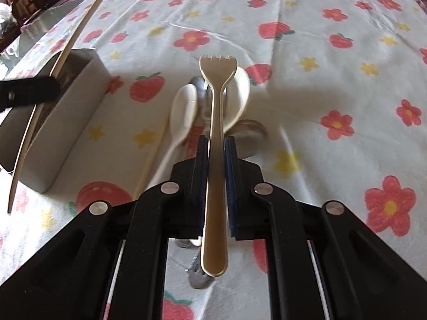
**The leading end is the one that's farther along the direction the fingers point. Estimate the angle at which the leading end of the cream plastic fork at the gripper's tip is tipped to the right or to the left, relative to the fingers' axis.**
1° to the right.

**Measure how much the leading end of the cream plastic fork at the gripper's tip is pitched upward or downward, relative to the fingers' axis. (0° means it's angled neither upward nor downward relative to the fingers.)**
27° upward.

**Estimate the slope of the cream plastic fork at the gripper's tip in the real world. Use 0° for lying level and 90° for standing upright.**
4°.

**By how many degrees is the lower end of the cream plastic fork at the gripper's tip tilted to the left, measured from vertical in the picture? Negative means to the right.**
1

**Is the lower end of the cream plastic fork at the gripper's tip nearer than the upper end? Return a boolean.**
True

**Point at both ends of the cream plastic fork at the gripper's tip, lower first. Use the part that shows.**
(x=214, y=276) and (x=219, y=55)

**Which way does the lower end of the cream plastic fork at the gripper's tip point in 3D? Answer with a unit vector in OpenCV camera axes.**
x=-0.03, y=0.87, z=-0.50

